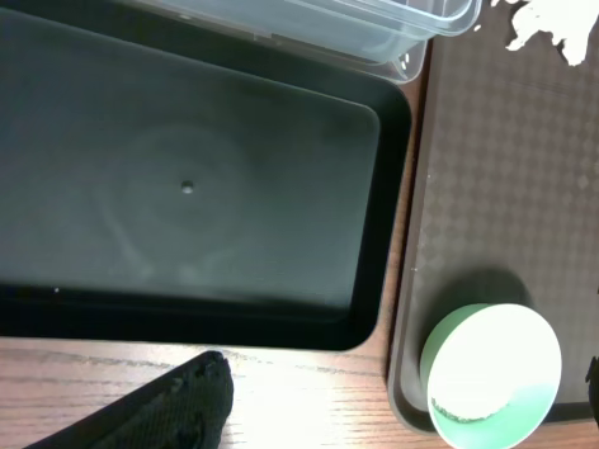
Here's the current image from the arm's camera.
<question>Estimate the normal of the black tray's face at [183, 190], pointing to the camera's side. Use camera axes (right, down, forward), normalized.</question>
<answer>x=0.10, y=0.06, z=-0.99</answer>
